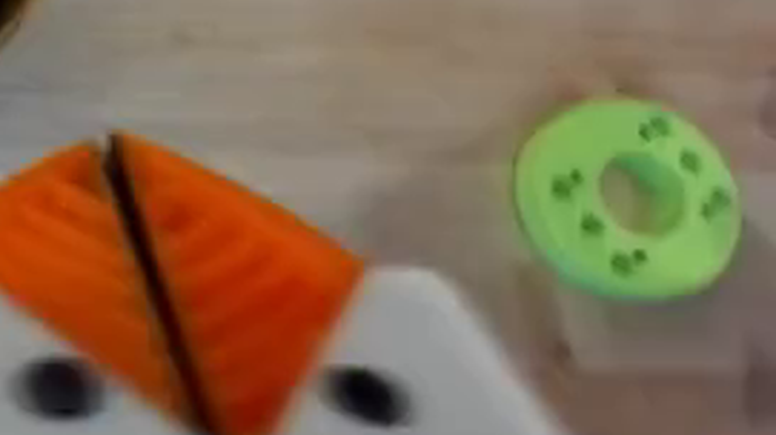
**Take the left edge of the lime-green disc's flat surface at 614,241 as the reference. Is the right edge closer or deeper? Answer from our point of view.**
deeper

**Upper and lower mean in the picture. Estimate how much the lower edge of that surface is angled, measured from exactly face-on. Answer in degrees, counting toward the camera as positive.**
13

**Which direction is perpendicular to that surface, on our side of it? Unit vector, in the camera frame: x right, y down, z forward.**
(0.45, -0.20, -0.87)

